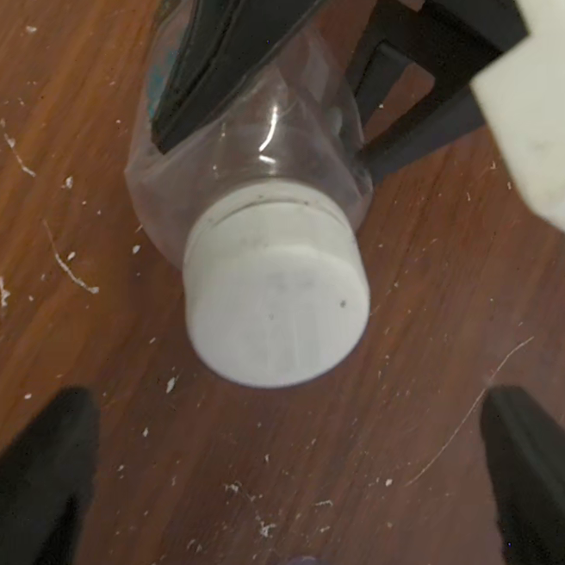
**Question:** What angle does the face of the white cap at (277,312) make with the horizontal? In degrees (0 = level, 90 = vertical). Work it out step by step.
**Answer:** Normal (right, down, forward): (0.12, 0.60, -0.79)
Up: (0.58, 0.31, -0.76)
Result: 31°.

